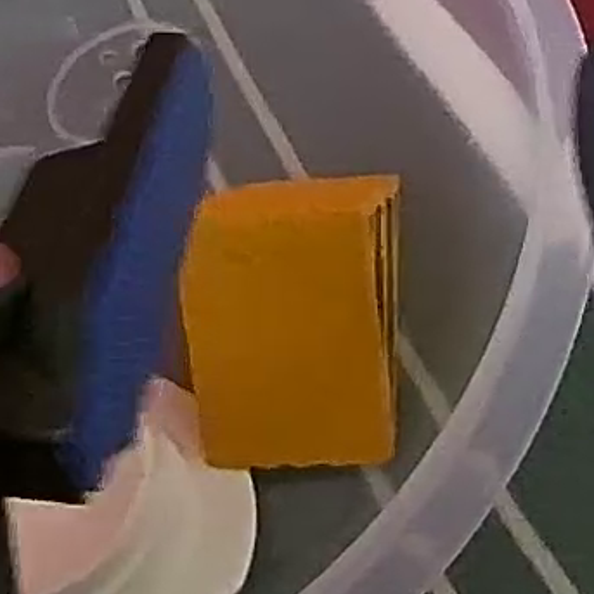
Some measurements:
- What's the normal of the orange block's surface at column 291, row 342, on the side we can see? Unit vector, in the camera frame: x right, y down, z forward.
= (-0.06, 0.19, -0.98)
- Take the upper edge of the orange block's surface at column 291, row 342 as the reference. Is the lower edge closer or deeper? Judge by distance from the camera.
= Deeper
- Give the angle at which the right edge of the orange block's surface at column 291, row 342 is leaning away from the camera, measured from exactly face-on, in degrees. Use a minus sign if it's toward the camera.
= -4
